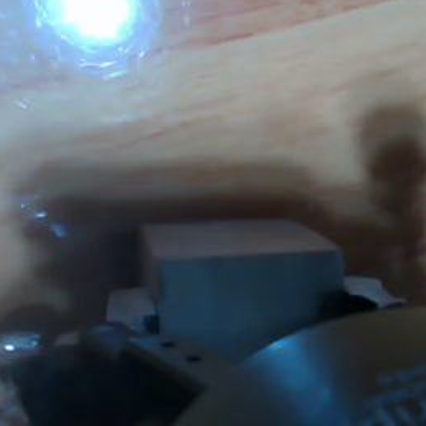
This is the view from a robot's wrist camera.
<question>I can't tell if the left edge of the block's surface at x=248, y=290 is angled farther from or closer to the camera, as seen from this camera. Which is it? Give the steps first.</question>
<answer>Normal (right, down, forward): [0.19, -0.05, -0.98]
Result: closer to the camera</answer>
